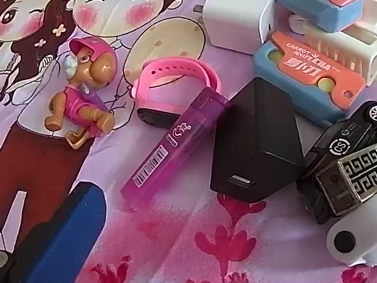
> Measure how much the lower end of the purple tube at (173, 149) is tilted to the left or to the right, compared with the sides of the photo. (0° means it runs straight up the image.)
Left by 39 degrees
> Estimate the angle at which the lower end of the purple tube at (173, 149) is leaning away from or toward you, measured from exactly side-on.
Away by 10 degrees
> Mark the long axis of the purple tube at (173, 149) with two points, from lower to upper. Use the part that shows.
(128, 206) and (219, 93)
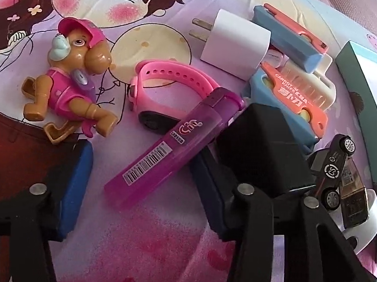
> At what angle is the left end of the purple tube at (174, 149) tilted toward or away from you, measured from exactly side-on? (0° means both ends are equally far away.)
Toward by 4 degrees
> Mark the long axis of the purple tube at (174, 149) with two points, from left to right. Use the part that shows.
(110, 202) and (235, 91)
